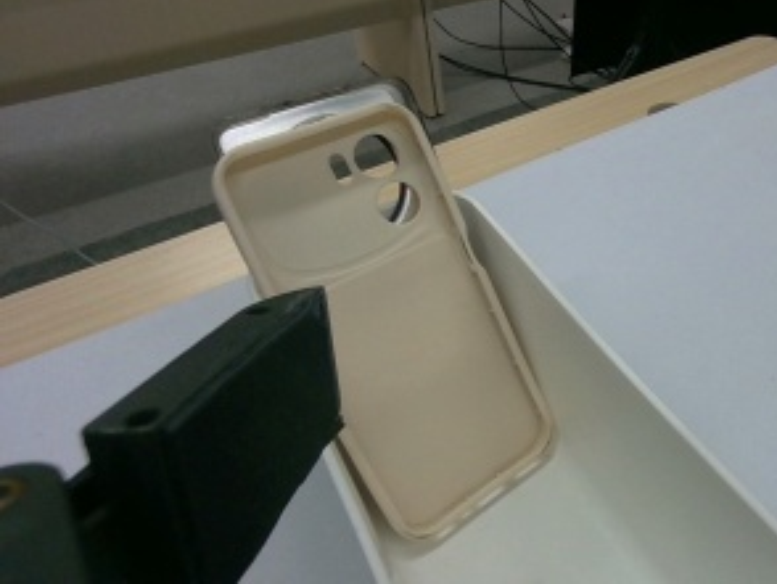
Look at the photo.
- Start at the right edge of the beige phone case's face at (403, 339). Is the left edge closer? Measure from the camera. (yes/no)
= yes
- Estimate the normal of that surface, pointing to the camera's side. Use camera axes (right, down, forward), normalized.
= x=0.19, y=0.03, z=-0.98
